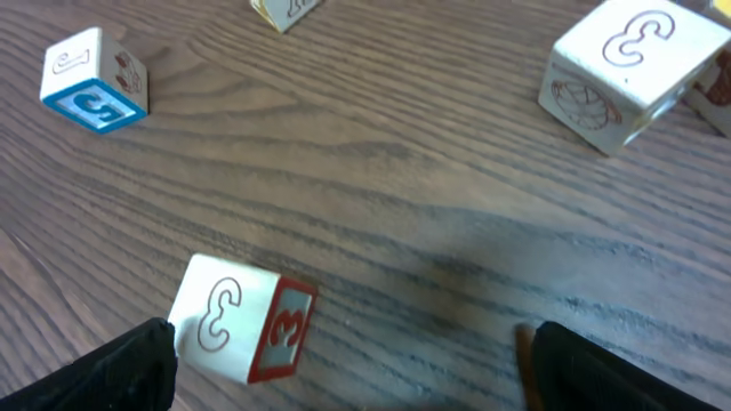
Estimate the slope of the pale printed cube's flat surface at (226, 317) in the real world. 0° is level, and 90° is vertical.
1°
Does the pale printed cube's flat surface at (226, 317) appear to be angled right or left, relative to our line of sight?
Left
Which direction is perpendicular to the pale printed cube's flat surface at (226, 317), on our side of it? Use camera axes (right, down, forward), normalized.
[-0.24, -0.32, -0.92]
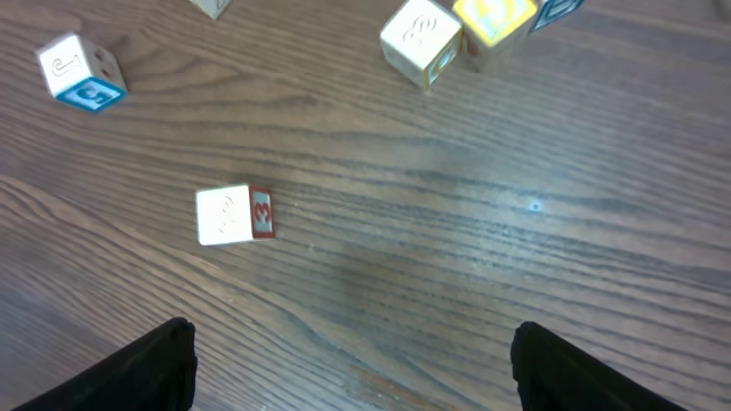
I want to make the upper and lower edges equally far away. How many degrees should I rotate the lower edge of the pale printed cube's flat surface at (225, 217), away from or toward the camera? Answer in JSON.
{"turn": "away", "degrees": 2}
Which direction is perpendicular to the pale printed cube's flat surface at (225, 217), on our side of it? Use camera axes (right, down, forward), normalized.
[-0.16, -0.06, -0.99]
